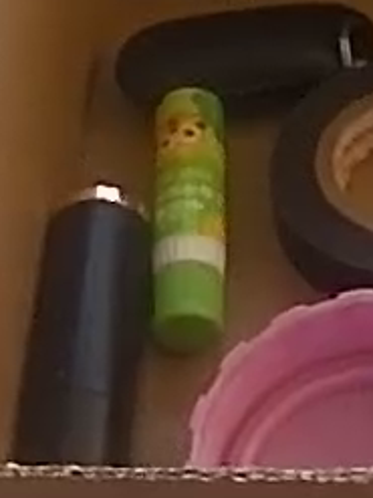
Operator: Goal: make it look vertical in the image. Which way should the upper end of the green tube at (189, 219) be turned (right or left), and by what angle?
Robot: 0 degrees
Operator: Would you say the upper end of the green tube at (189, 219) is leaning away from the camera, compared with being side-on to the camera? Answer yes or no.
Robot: Yes
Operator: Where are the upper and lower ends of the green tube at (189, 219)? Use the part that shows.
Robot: (190, 87) and (188, 351)
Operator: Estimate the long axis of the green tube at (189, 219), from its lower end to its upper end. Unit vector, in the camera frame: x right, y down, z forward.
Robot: (0.01, -0.81, 0.58)
